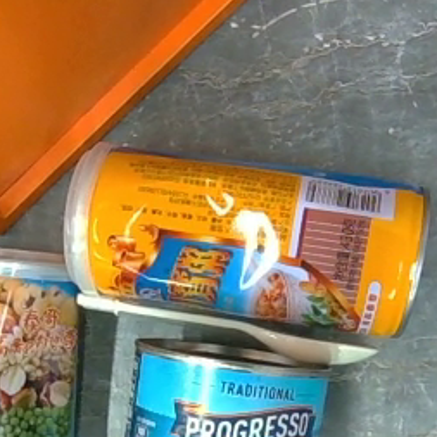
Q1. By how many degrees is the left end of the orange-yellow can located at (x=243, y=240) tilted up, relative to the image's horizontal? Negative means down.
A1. 8

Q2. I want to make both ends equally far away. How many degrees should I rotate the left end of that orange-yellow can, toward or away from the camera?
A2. Turn it 7 degrees toward the camera.

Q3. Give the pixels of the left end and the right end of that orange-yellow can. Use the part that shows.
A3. (x=66, y=216) and (x=421, y=265)

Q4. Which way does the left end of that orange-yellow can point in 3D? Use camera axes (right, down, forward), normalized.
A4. (-0.98, -0.13, 0.15)

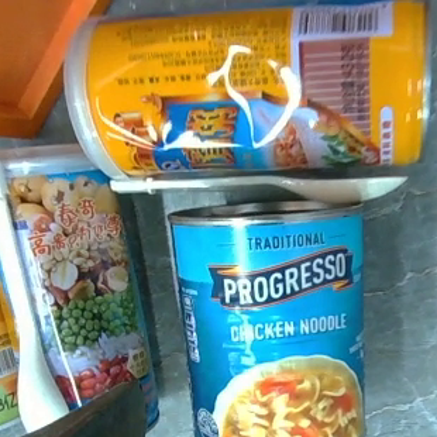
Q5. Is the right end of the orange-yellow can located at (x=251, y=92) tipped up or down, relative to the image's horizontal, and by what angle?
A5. 2 degrees up.

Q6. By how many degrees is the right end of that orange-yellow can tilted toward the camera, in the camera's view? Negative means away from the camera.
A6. 15

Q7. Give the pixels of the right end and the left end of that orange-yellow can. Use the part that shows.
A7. (x=428, y=87) and (x=67, y=100)

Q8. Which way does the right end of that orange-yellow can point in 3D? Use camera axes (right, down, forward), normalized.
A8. (0.95, -0.02, -0.30)

